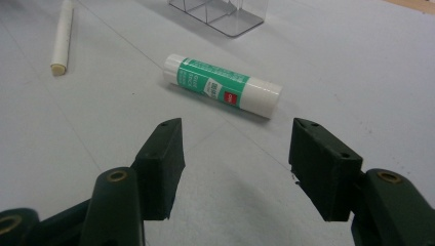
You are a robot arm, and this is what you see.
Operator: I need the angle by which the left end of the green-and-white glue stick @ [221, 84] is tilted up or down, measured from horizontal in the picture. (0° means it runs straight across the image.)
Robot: 18° up
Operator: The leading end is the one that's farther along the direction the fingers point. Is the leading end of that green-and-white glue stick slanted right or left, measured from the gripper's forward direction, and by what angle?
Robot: 67° left
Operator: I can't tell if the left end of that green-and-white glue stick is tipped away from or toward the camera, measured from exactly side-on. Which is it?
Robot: Away
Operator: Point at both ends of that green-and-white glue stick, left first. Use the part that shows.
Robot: [164, 66] and [276, 102]
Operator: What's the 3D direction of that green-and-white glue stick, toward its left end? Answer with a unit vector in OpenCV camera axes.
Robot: [-0.90, -0.34, 0.28]
